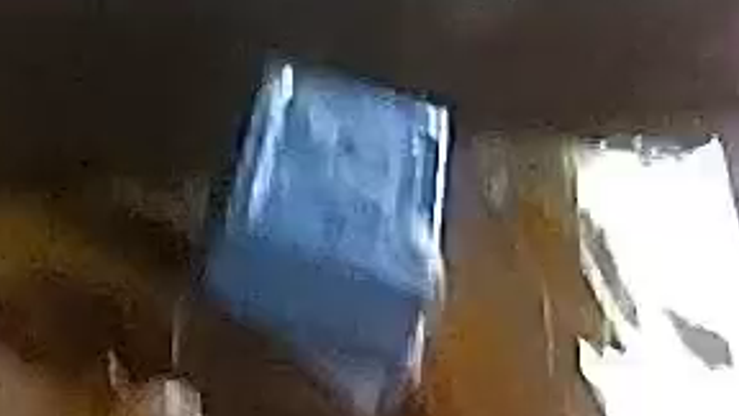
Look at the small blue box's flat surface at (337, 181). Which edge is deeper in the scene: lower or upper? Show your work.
Normal (right, down, forward): x=0.31, y=-0.74, z=-0.59
Result: upper

